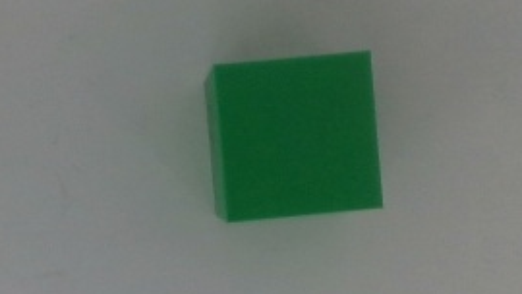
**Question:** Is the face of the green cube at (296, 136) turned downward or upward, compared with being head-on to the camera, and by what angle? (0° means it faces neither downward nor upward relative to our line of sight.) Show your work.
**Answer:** Normal (right, down, forward): (0.13, -0.02, -0.99)
Result: Up by 2°.

